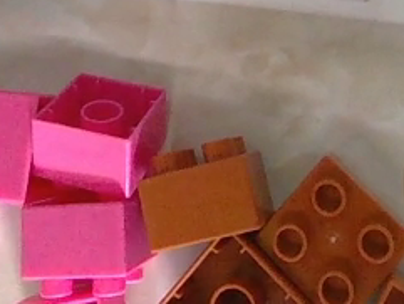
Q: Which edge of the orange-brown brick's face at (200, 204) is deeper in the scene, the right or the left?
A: left
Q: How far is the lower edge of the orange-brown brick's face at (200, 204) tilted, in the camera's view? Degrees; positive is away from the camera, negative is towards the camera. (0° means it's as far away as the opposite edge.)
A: 5
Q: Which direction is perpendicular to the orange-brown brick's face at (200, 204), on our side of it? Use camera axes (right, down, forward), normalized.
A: [-0.24, 0.02, -0.97]
